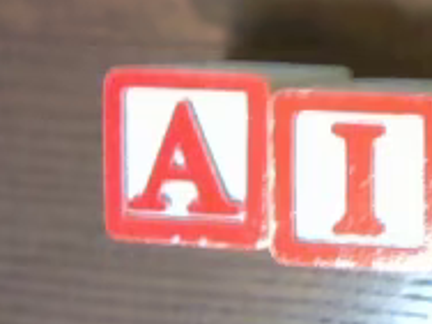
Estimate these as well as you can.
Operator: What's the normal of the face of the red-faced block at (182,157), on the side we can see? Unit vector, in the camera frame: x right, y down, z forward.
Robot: x=-0.58, y=0.13, z=-0.81
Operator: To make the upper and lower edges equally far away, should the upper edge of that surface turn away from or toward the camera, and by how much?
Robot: turn it 9° away from the camera
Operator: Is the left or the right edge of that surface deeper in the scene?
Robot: left
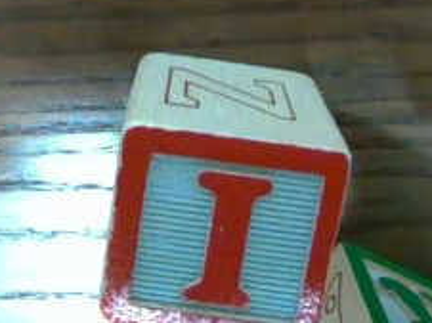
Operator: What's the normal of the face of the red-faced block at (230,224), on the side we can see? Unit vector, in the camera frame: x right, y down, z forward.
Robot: x=0.03, y=0.43, z=-0.90
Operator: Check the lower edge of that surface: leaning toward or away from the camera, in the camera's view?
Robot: away
